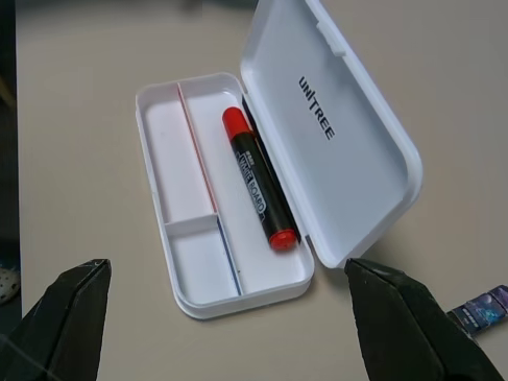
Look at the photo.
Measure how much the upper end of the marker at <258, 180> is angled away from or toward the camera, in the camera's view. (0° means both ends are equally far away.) 37 degrees away
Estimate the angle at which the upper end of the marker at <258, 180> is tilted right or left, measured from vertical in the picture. 22 degrees left
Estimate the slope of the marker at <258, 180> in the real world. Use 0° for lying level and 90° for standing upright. 0 degrees
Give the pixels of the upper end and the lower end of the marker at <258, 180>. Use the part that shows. <229, 108> and <286, 250>
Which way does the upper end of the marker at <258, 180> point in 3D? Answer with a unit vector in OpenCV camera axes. (-0.30, -0.76, 0.57)
